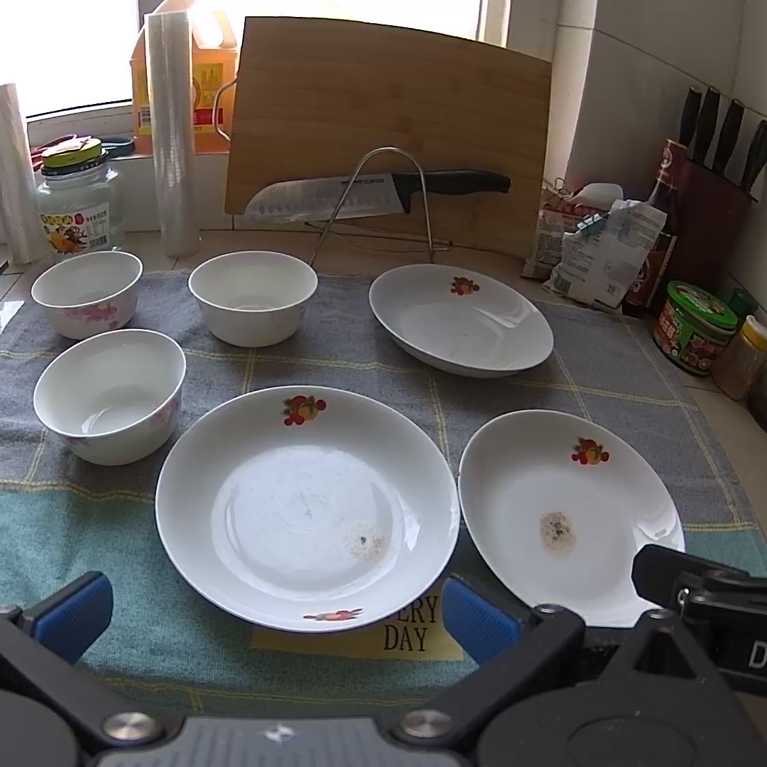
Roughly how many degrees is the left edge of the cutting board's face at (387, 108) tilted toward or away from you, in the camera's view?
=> 4 degrees toward.
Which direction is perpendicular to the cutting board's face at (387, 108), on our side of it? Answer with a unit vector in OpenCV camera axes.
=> x=0.05, y=0.31, z=-0.95
